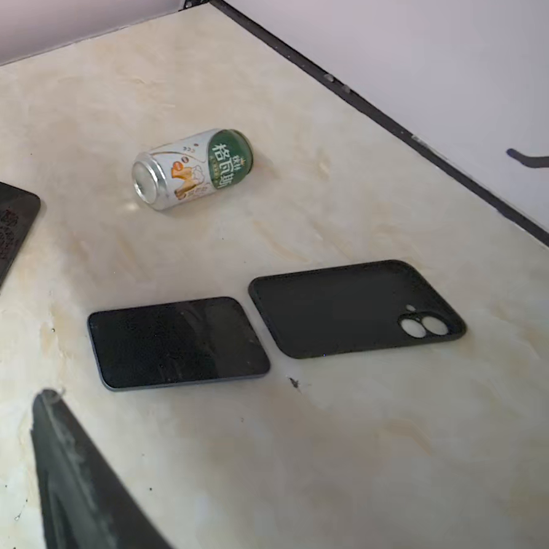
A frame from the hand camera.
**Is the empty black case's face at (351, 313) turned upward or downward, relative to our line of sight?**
Upward.

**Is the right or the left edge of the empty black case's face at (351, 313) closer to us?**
The left edge.

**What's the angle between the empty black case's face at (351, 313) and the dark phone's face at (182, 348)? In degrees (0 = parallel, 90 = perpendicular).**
2°.

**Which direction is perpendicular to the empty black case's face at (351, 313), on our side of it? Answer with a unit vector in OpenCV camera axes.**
(0.37, -0.51, -0.78)

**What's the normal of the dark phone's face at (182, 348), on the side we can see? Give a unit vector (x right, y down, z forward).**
(0.33, -0.53, -0.78)

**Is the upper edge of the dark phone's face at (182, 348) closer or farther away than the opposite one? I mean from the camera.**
Farther away.

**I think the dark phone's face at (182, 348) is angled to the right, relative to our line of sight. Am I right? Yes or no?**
Yes.

